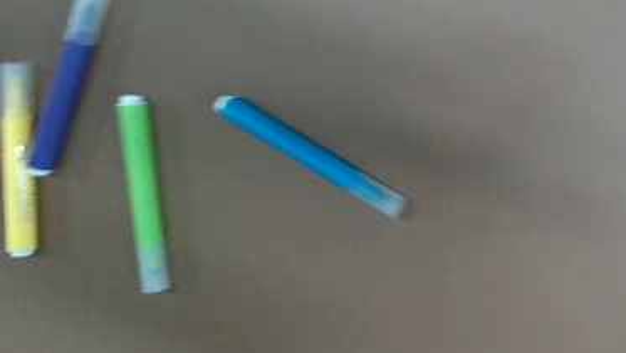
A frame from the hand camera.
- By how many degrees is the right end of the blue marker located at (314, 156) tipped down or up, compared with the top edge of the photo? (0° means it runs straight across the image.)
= down by 31°
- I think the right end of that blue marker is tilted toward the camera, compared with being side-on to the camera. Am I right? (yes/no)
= yes
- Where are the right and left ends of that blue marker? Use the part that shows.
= (402, 210) and (218, 98)
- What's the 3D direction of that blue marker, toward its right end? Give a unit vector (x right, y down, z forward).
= x=0.82, y=0.53, z=-0.20
